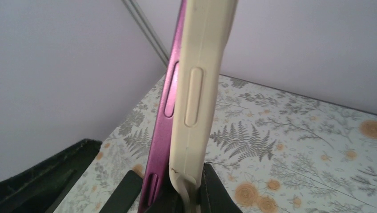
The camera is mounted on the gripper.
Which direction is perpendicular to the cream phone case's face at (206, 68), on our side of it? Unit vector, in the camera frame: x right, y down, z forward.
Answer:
x=-0.01, y=0.31, z=-0.95
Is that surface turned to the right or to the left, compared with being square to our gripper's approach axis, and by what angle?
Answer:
Right by 2°
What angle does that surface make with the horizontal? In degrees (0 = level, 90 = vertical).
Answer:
61°
